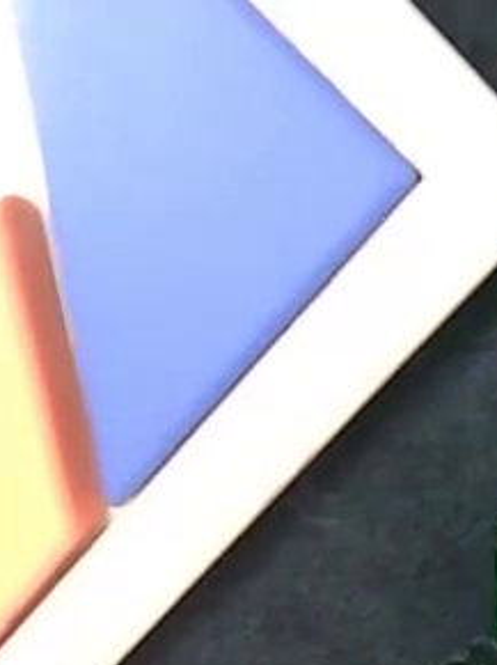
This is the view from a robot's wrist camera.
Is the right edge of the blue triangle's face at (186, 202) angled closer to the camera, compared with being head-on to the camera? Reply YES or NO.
YES

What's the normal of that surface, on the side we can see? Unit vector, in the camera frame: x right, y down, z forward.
x=-0.29, y=0.21, z=-0.93

